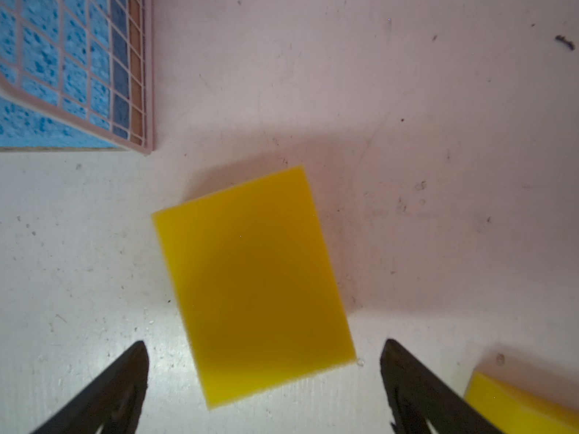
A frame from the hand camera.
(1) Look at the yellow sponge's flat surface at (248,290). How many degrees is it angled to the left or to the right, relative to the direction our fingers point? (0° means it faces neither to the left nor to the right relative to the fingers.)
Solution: Left by 2 deg
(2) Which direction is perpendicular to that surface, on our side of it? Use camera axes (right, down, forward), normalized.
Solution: (0.10, 0.03, -0.99)
